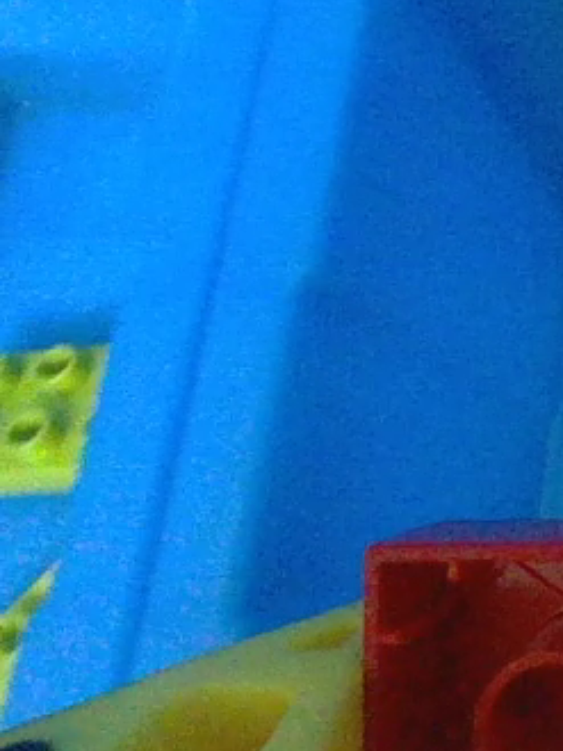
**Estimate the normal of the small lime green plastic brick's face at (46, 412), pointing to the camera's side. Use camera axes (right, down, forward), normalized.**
x=-0.44, y=-0.34, z=-0.83

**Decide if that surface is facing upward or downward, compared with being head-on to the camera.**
Up

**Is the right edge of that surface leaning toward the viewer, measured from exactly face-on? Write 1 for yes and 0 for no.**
1

